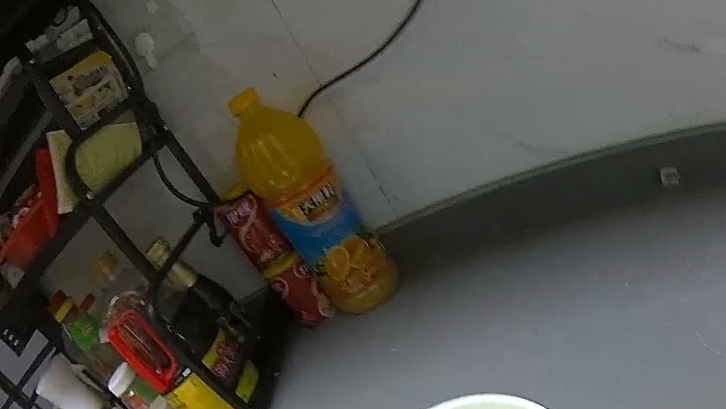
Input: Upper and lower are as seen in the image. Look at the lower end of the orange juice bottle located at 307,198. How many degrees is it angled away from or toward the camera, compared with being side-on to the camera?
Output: Away from the camera by 10°.
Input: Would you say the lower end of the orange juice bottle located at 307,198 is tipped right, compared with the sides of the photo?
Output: Yes.
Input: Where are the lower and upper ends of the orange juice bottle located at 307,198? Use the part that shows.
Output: 377,306 and 242,91
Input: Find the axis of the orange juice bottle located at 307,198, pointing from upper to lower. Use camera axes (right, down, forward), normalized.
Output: x=0.50, y=0.83, z=0.23
